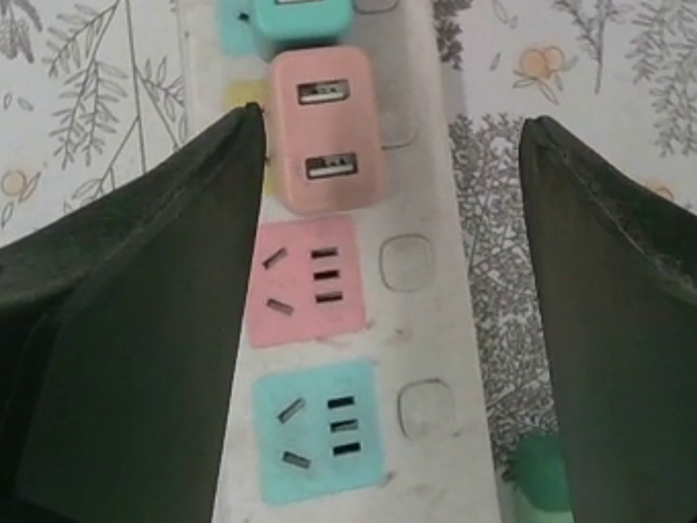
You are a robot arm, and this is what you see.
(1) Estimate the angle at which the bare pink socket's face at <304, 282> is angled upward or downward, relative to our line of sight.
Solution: downward by 7°
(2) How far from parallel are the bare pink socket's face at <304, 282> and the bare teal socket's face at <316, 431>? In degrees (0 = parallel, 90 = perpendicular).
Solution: 0°
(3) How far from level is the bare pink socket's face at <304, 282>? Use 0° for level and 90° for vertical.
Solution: 0°
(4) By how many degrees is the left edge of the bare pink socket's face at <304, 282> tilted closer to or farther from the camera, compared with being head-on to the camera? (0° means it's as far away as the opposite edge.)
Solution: closer to the camera by 4°
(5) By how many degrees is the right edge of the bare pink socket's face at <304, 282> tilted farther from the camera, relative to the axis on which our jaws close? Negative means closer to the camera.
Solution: 10
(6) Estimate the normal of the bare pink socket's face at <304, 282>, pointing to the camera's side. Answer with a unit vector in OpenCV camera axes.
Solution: (0.12, 0.10, -0.99)
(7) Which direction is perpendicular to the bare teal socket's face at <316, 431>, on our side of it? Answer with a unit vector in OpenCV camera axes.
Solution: (0.11, 0.10, -0.99)
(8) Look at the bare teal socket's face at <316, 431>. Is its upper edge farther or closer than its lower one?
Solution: closer
